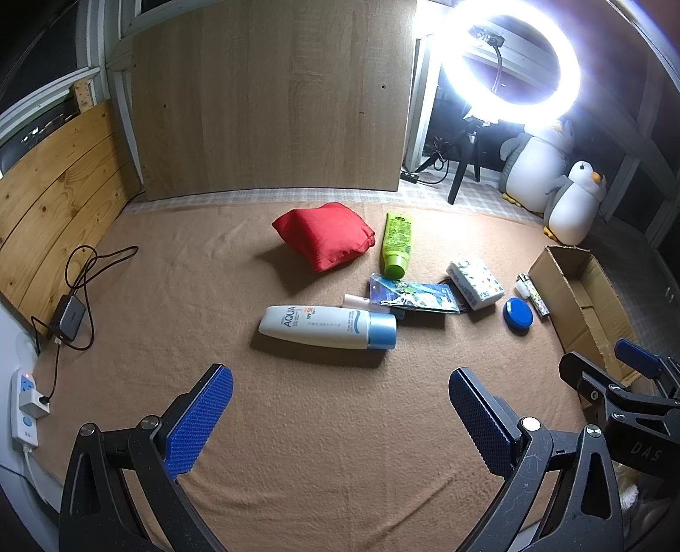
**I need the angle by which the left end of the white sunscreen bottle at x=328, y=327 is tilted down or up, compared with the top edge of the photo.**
Up by 7 degrees.

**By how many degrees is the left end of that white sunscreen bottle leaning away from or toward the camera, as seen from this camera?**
Away by 7 degrees.

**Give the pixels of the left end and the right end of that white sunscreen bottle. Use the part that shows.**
x=260, y=318 and x=396, y=335

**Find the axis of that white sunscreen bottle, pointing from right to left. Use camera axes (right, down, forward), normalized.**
(-0.99, -0.10, 0.09)

